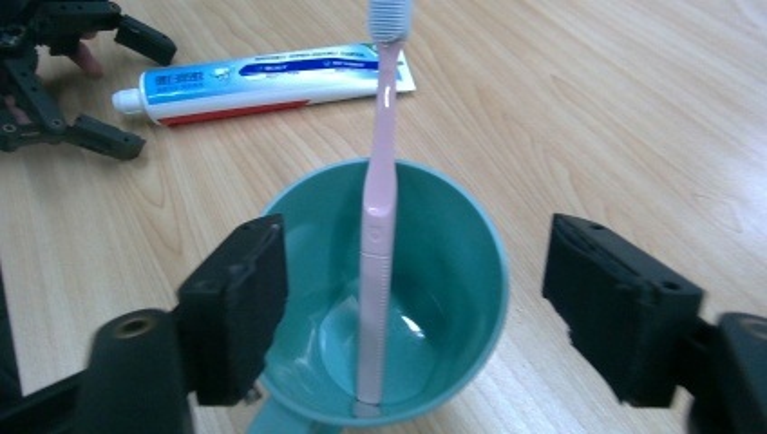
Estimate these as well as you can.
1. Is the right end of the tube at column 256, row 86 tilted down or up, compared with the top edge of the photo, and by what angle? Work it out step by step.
Ends: right column 378, row 68; left column 114, row 108
Result: 9° up
